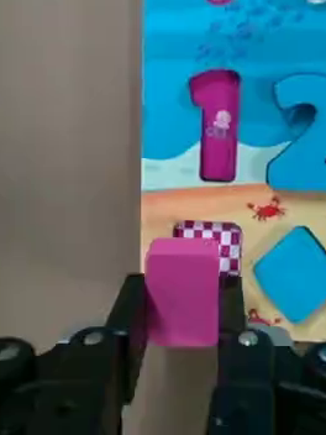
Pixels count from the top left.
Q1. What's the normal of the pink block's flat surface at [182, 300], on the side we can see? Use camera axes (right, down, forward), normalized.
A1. [-0.06, 0.27, -0.96]

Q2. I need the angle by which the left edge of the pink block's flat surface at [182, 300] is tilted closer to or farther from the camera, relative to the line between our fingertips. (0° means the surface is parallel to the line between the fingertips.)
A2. 3 deg closer

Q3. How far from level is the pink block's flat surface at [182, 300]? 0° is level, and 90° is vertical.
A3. 8 deg

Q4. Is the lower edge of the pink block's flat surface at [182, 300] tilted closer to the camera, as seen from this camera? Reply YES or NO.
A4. NO

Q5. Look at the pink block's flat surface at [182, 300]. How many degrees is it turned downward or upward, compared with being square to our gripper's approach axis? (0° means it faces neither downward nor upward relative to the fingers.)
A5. 0 deg

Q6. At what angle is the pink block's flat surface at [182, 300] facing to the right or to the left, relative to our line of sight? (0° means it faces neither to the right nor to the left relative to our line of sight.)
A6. 1 deg left

